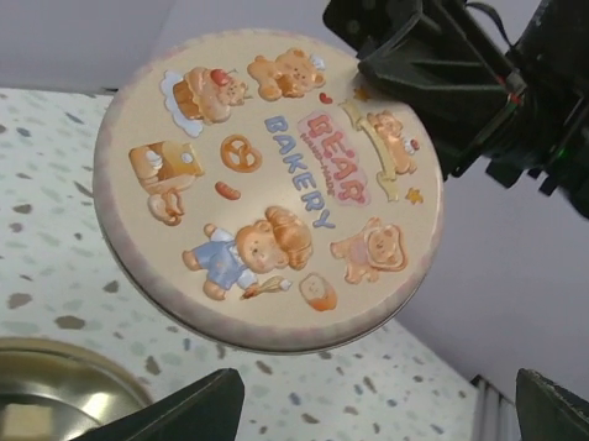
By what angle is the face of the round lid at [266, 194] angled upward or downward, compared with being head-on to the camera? Up by 26°
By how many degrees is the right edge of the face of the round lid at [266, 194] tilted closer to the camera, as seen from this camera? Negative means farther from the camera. -7
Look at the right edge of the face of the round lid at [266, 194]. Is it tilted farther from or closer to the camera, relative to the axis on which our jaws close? Farther
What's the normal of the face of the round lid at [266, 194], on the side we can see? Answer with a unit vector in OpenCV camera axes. (0.16, -0.39, -0.91)
